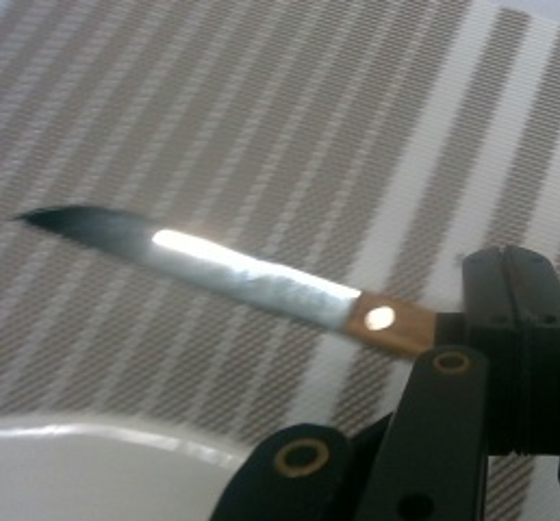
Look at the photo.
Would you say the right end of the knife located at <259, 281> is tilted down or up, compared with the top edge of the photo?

Down.

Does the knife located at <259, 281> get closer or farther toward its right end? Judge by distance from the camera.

Closer.

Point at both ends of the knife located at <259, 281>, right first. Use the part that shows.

<433, 341> and <27, 201>

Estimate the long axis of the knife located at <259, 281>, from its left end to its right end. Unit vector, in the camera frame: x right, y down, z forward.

[0.85, 0.30, -0.44]

